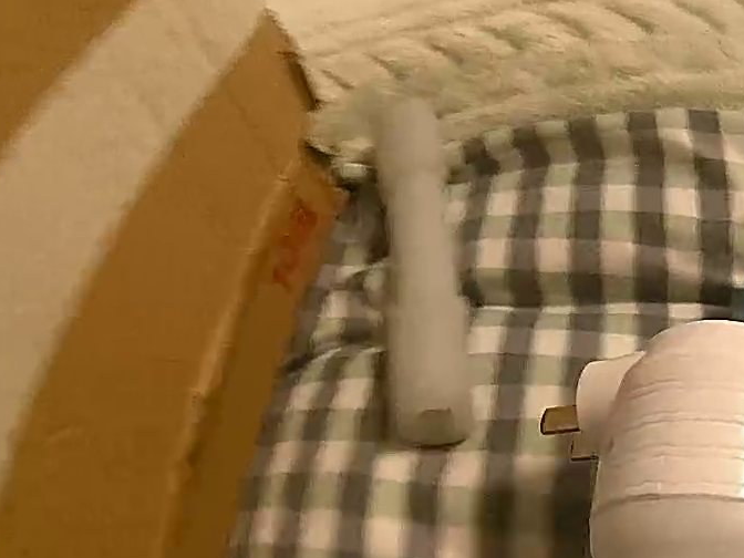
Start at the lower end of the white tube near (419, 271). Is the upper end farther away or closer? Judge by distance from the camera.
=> Farther away.
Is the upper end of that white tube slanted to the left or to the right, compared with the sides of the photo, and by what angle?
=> Left by 5°.
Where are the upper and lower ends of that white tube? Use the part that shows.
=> (409, 94) and (441, 447)
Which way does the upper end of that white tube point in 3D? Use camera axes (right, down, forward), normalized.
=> x=-0.05, y=-0.76, z=0.65
